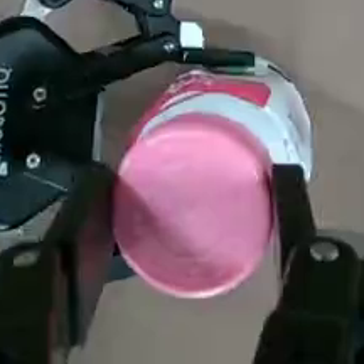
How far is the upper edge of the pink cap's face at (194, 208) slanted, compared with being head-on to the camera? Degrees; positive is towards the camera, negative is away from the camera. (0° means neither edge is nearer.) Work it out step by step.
Normal (right, down, forward): [-0.11, 0.19, -0.98]
Result: 13

